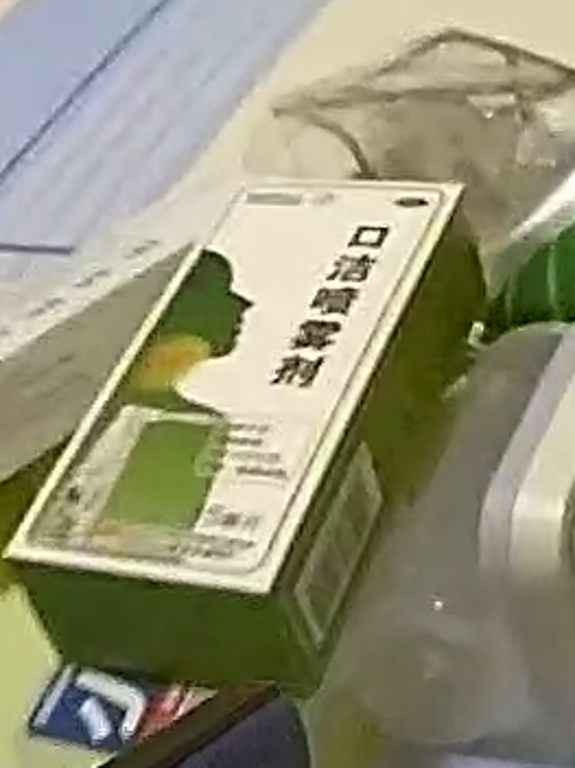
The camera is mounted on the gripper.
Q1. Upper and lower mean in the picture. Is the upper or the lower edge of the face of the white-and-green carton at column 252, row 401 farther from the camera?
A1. Upper

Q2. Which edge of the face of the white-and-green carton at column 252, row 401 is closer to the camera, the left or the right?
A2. Right

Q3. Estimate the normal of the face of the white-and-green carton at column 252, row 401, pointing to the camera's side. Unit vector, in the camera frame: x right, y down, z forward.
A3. (-0.26, -0.74, -0.62)

